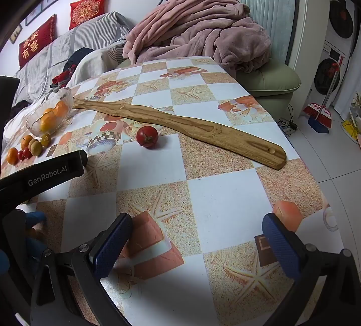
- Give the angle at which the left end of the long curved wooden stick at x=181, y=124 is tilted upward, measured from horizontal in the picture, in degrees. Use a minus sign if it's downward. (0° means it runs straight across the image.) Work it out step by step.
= Ends: left x=73, y=103; right x=286, y=160
Result: 15
